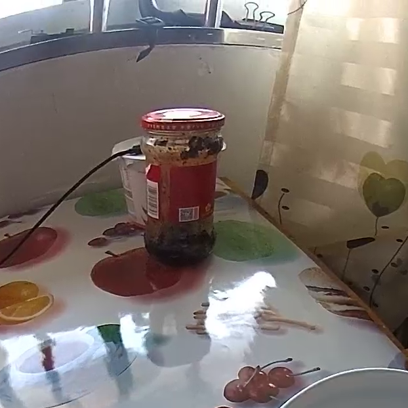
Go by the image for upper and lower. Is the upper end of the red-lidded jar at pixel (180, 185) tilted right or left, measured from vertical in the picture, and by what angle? Right by 2 degrees
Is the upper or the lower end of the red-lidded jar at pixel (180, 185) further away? The lower end
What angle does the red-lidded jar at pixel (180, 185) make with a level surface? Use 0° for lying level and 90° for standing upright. 89 degrees
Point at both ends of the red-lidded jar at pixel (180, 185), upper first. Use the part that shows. (184, 107) and (179, 265)
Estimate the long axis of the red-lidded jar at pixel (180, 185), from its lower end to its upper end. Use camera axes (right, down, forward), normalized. (0.03, -0.93, -0.37)
